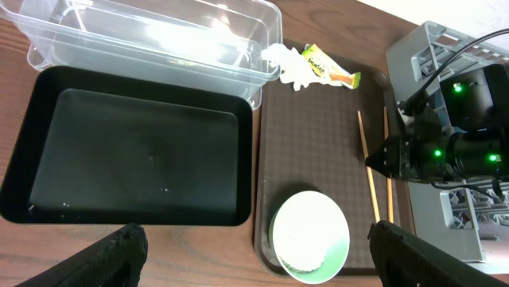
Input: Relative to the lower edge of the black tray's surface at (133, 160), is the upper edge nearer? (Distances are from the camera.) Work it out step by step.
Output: Normal (right, down, forward): (0.33, -0.30, -0.90)
Result: nope
